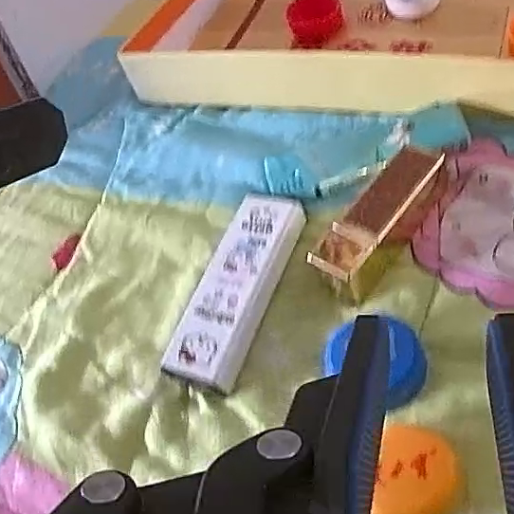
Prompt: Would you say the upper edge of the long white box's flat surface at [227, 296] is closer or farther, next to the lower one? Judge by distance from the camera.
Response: Farther

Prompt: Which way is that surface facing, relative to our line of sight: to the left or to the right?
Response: To the left

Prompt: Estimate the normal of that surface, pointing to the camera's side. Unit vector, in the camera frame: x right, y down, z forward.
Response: x=-0.33, y=-0.57, z=-0.75

